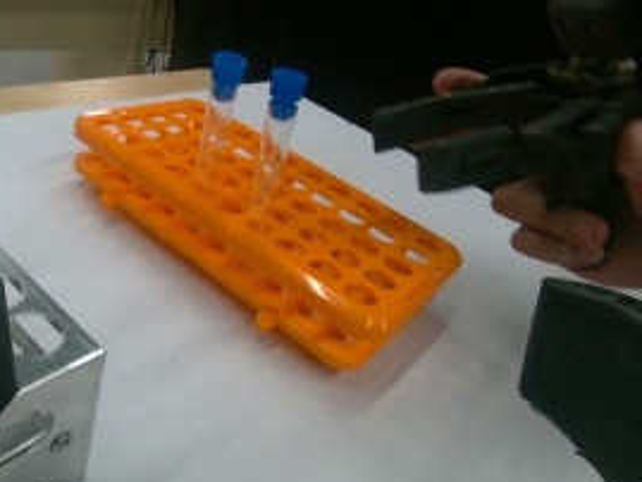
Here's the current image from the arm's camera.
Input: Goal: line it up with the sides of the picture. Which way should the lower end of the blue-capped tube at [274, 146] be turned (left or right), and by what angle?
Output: turn it right by 13°
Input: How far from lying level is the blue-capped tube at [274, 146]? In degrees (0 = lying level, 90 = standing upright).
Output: 85°
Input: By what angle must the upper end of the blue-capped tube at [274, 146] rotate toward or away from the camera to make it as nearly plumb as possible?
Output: turn it away from the camera by 3°
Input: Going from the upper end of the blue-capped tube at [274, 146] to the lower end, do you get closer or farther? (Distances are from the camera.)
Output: farther
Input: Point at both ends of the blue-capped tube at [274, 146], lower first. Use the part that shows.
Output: [258, 218] and [291, 68]
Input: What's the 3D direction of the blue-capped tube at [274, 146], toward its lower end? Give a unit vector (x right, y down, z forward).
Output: [-0.25, 0.80, 0.54]
